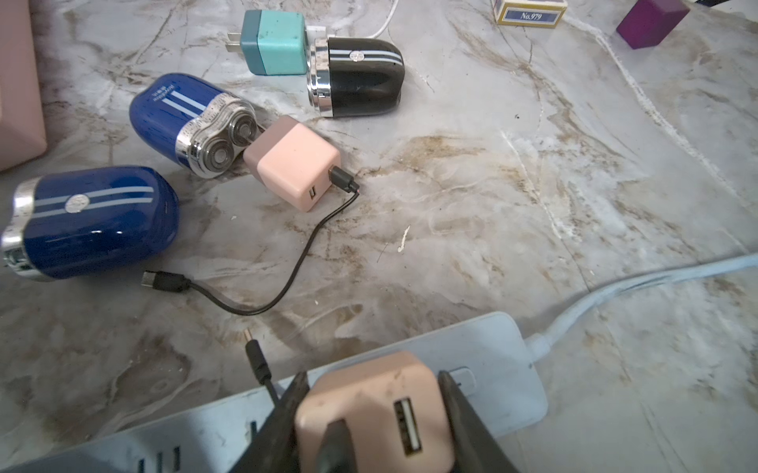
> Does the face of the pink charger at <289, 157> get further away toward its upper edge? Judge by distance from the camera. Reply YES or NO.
YES
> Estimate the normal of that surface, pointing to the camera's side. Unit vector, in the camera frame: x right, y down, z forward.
[0.09, -0.35, -0.93]
